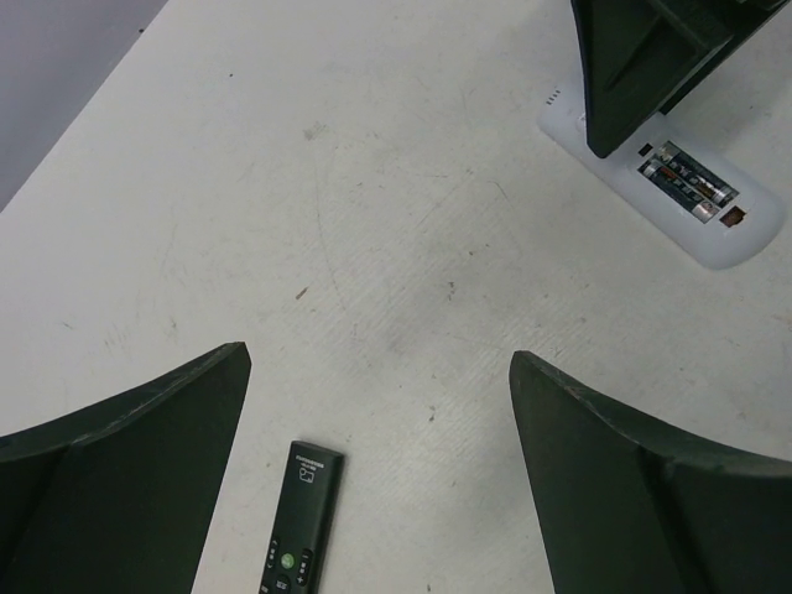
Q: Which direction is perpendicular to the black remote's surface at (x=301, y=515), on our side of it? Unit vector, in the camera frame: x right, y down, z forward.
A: [-0.36, -0.20, -0.91]
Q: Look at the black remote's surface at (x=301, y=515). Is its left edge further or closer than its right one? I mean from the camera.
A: further
